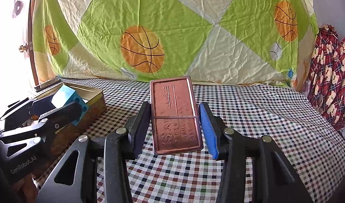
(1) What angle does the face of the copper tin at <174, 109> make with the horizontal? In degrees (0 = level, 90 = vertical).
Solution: 40 deg.
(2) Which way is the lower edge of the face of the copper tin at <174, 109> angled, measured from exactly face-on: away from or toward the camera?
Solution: Toward.
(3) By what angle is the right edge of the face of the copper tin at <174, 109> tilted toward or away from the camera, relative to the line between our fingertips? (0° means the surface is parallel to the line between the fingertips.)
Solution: Toward by 3 deg.
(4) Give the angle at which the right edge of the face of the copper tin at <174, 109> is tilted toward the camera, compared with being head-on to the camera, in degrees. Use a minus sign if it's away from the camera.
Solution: 3
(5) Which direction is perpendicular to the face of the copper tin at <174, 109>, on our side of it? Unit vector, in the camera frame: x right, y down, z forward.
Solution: x=-0.07, y=-0.34, z=-0.94
